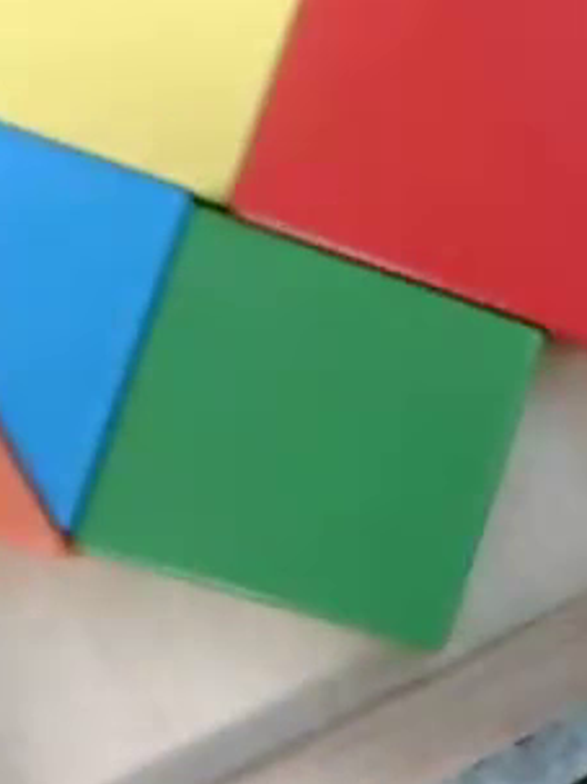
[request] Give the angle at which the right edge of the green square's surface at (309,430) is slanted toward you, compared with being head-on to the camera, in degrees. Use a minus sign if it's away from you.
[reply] 8
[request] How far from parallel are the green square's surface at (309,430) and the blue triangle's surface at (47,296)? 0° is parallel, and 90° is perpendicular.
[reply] 1 deg
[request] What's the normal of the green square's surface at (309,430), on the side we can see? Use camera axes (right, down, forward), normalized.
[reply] [-0.15, -0.11, -0.98]
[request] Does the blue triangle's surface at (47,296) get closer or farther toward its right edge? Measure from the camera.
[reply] closer
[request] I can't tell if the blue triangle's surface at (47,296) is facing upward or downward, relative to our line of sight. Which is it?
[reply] upward
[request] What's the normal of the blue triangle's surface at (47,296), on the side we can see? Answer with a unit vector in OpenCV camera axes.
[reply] [-0.16, -0.10, -0.98]
